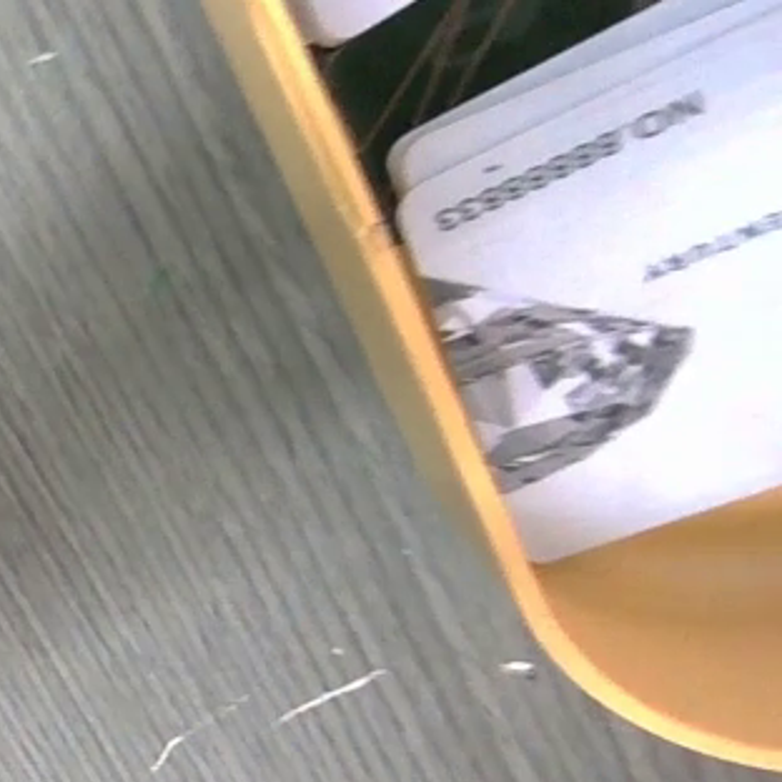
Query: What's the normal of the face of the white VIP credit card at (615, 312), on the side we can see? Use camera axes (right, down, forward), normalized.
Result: x=0.30, y=0.28, z=-0.91
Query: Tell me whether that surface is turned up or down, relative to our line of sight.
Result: down
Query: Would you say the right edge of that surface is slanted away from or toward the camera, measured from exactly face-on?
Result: away
